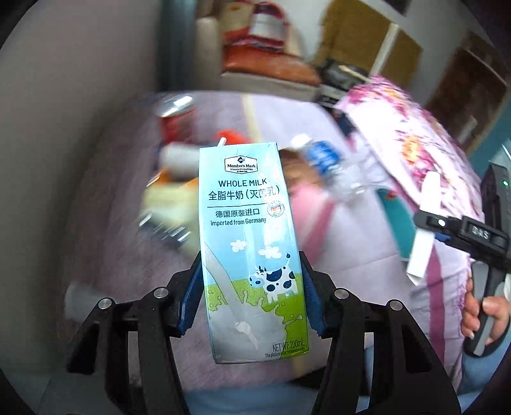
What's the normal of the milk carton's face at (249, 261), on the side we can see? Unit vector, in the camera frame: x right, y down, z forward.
[0.08, -0.36, -0.93]
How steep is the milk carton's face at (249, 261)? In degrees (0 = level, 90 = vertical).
12°.
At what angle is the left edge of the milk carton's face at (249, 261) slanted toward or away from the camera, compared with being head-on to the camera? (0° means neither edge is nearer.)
3° toward.
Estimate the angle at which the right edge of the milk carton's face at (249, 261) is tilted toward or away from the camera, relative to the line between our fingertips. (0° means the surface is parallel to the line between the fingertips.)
2° away.
